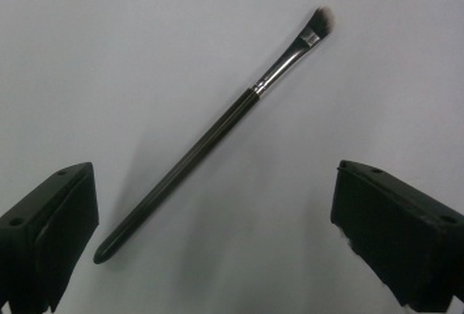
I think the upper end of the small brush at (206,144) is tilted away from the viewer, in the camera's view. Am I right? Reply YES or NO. YES
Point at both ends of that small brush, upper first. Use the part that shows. (329,15) and (93,261)
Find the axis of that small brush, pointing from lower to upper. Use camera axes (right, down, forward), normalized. [0.68, -0.72, 0.15]
